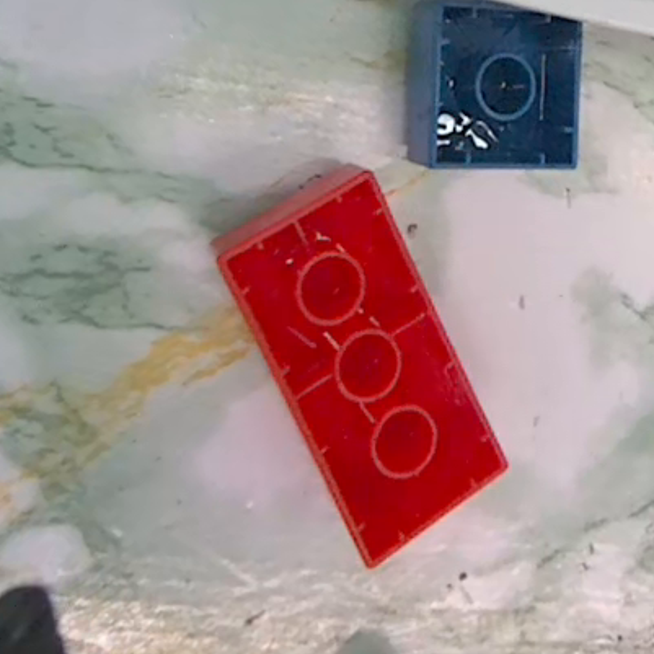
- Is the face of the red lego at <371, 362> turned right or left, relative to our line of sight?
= Right
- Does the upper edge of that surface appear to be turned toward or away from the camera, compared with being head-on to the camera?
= Toward
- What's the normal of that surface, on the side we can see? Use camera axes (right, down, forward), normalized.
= x=0.19, y=0.16, z=-0.97
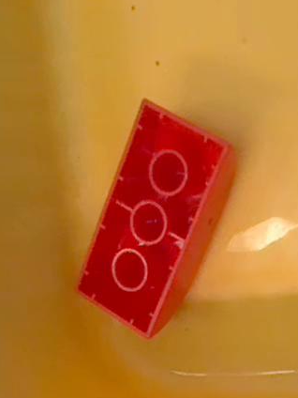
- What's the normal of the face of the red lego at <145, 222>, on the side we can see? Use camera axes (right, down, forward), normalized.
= x=-0.35, y=0.00, z=-0.94
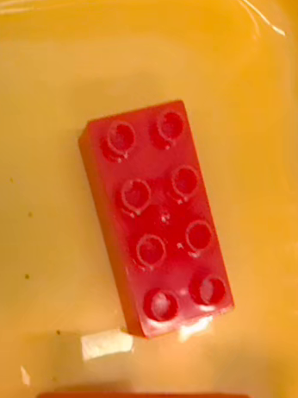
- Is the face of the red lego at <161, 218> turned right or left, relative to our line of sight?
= Right
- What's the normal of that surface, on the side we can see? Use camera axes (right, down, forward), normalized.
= x=0.20, y=-0.15, z=-0.97
